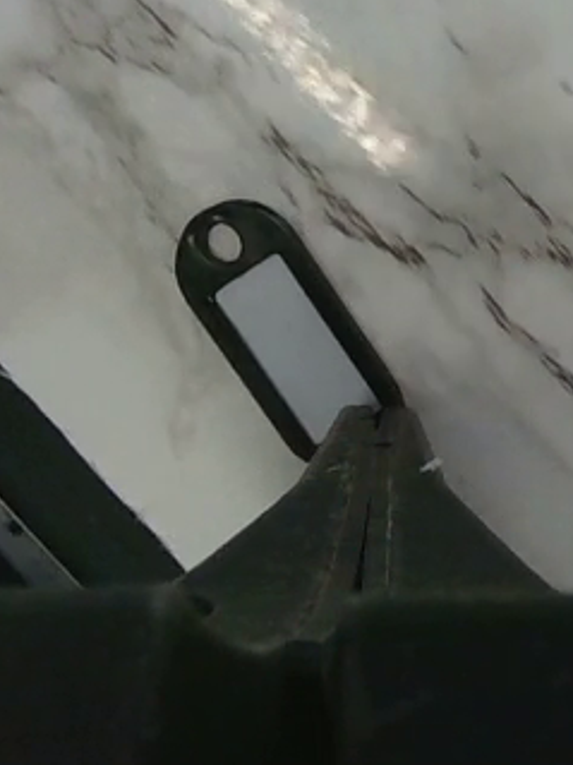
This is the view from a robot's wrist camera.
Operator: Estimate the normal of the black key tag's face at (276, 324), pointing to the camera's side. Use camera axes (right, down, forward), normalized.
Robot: (-0.33, 0.38, -0.87)
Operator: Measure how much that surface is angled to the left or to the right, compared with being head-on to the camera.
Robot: left by 21 degrees
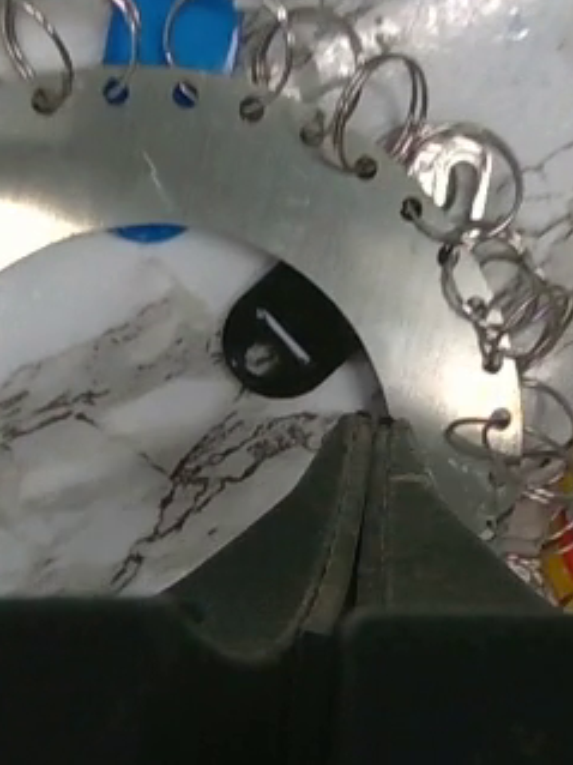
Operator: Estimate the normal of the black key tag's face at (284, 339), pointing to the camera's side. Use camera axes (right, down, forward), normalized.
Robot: (0.12, 0.24, -0.96)
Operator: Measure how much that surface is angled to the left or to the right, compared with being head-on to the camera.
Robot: right by 7 degrees
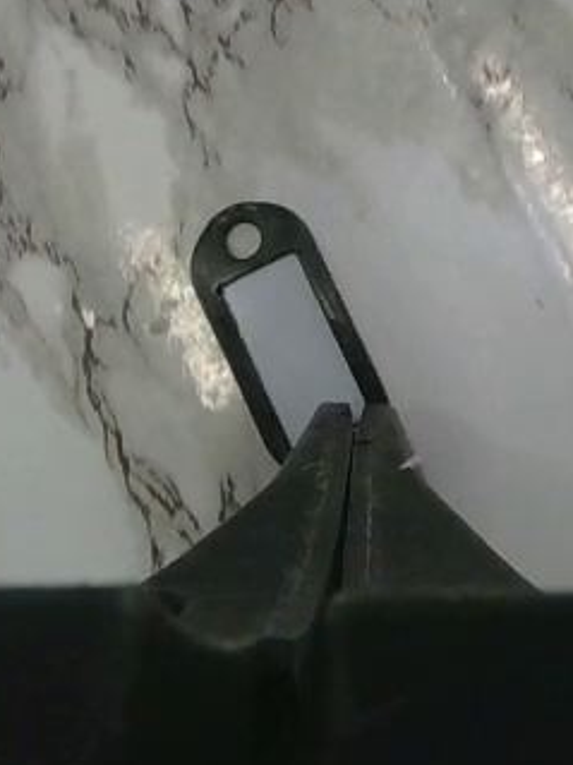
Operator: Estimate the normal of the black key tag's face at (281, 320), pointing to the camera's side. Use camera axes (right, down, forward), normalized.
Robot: (-0.24, 0.05, -0.97)
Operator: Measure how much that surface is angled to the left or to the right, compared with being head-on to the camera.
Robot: left by 14 degrees
